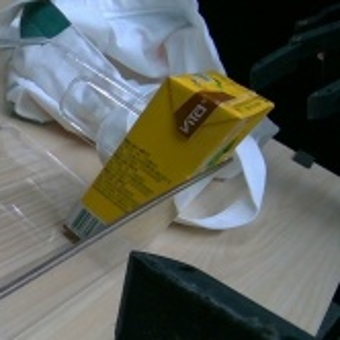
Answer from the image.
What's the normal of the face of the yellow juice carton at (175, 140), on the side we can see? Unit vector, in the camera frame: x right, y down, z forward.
(-0.28, 0.21, -0.94)

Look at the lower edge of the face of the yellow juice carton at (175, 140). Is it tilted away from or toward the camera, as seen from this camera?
Away.

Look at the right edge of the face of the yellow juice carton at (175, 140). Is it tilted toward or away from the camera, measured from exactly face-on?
Toward.

